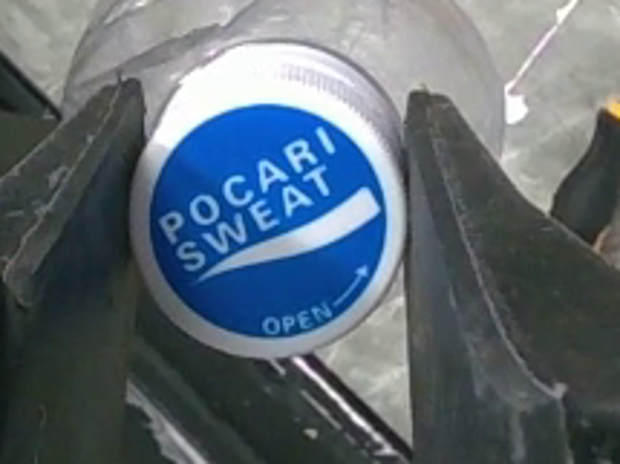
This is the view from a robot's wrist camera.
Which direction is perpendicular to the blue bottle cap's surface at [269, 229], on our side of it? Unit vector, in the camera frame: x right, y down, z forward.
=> x=-0.05, y=0.32, z=-0.95
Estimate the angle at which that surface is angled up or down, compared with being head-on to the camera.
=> Down by 19°
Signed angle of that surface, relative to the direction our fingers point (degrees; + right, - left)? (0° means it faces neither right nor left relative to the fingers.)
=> -3
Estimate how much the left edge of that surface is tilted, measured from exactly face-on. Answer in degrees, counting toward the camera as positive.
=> -5
